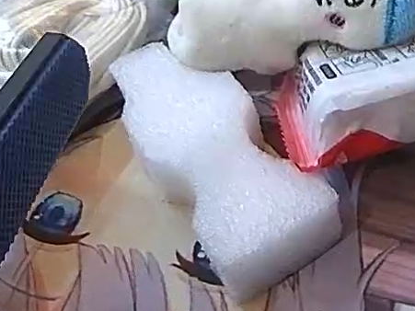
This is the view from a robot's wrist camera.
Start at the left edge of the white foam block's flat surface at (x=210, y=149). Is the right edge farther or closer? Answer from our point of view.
Closer.
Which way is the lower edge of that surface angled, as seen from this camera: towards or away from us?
Towards us.
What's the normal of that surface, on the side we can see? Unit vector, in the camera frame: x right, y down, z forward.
[-0.30, -0.58, -0.75]
